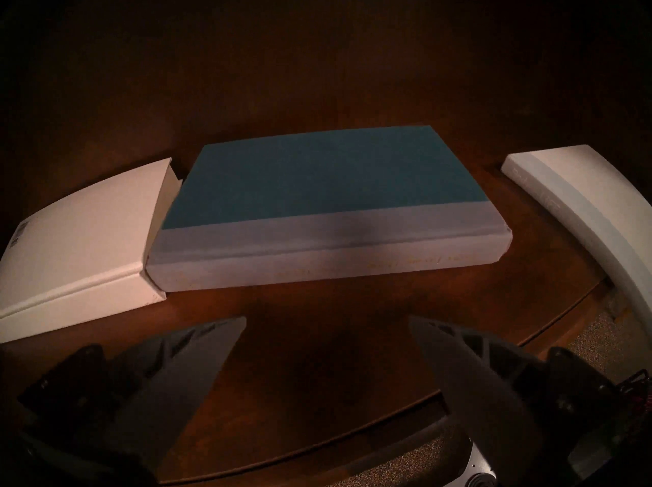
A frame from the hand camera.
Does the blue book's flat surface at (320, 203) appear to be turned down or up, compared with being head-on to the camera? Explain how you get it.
Normal (right, down, forward): x=-0.05, y=-0.66, z=-0.75
Result: up
